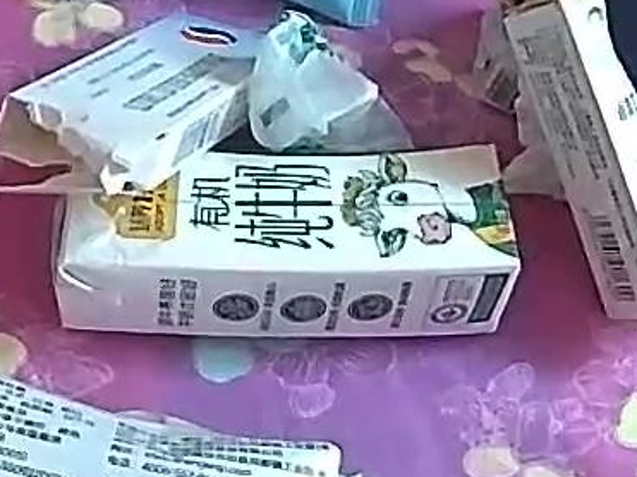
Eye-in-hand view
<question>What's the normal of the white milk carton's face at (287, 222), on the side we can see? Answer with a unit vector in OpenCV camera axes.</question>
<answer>x=0.12, y=-0.55, z=-0.83</answer>
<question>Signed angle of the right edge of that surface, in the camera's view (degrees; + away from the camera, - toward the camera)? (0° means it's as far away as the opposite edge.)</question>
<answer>7</answer>
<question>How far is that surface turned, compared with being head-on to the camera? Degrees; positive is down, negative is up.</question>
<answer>-35</answer>
